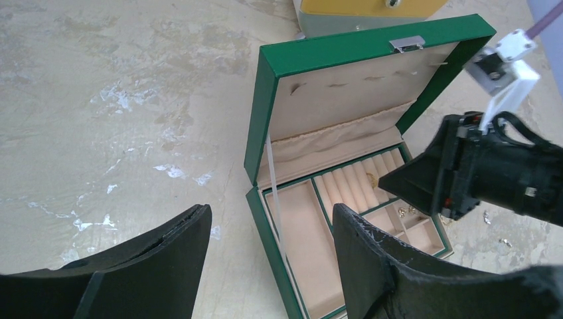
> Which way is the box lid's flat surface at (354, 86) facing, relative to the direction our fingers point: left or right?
Right.
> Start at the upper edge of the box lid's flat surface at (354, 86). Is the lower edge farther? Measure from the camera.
Yes.
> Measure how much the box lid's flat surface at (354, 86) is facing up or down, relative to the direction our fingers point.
17 degrees down.
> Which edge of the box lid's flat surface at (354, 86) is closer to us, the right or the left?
Left.
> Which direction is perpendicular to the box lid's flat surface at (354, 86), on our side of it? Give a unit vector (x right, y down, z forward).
(0.41, 0.82, -0.40)
